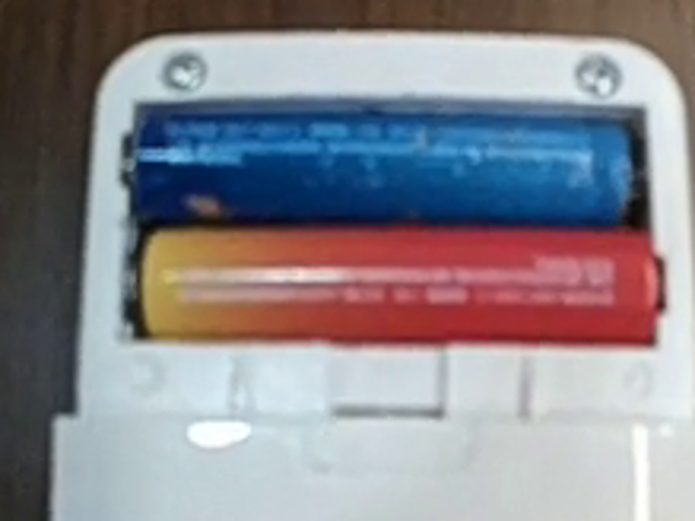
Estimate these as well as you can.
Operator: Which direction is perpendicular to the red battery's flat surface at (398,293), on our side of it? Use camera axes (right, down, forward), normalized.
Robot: x=-0.03, y=-0.34, z=-0.94
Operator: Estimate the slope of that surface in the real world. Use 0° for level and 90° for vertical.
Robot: 6 degrees
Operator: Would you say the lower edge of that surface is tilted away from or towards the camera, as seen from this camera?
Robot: towards
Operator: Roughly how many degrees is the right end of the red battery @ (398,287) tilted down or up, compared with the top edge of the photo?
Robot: 0 degrees
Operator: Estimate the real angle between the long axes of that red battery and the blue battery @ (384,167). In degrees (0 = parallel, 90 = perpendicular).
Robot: 1 degree
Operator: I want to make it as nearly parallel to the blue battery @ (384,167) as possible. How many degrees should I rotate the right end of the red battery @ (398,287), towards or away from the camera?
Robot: 0 degrees
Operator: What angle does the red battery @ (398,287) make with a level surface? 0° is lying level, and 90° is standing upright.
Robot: 0 degrees
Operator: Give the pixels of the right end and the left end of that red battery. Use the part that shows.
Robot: (658,290) and (138,290)
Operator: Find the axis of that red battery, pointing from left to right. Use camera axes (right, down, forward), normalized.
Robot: x=1.00, y=0.00, z=-0.03
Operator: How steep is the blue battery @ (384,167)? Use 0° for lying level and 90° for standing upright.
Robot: 0 degrees
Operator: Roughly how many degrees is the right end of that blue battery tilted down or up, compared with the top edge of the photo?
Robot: 1 degree down
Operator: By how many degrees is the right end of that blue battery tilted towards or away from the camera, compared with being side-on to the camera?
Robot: 0 degrees
